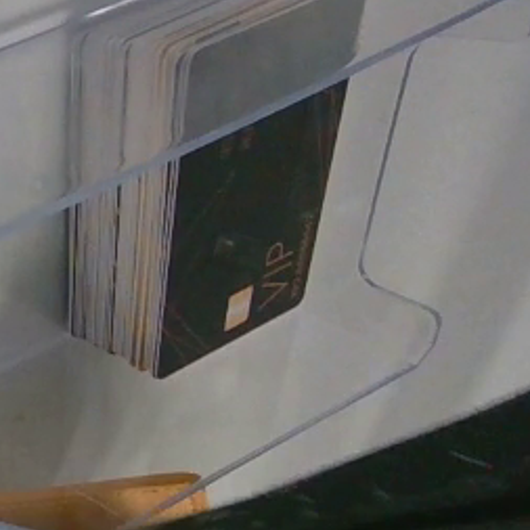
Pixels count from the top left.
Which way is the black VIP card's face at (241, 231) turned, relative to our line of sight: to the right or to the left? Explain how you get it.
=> Normal (right, down, forward): x=0.78, y=0.40, z=-0.48
Result: right
